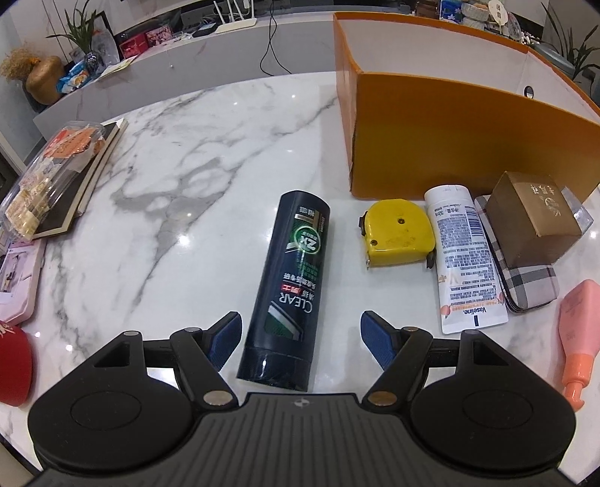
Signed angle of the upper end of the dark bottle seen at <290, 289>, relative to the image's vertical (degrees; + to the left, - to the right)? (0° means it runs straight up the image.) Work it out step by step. Ends: upper <305, 191>; lower <275, 387>
Result: -9
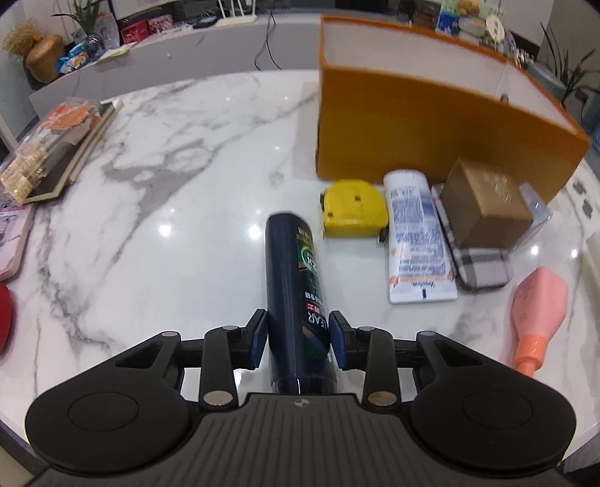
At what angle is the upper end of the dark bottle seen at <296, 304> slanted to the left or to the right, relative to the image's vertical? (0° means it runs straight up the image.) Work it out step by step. Ends: upper <285, 212>; lower <307, 396>
Result: 7° left
